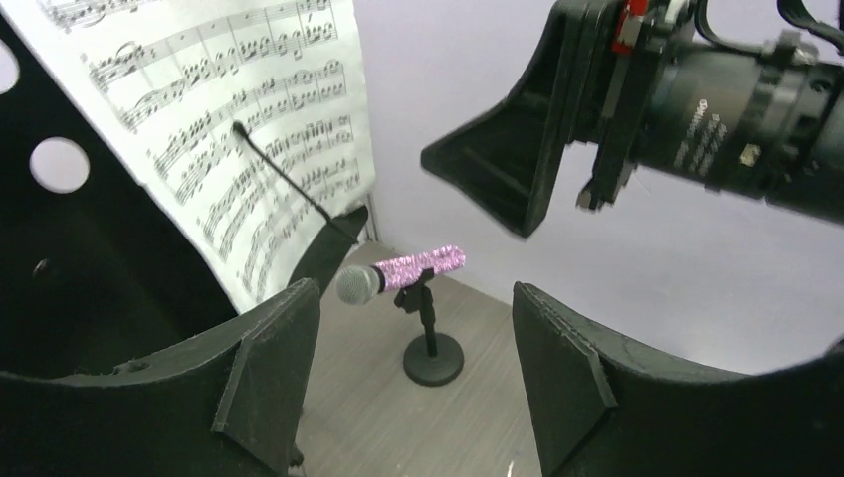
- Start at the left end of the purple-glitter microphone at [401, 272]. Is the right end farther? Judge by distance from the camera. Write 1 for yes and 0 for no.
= 1
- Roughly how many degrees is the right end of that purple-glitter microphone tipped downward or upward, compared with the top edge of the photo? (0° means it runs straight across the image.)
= upward by 17°
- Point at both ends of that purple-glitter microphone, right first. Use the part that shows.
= [464, 253] and [337, 292]
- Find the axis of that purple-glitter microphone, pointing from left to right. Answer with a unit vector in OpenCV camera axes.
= (0.64, -0.15, 0.76)
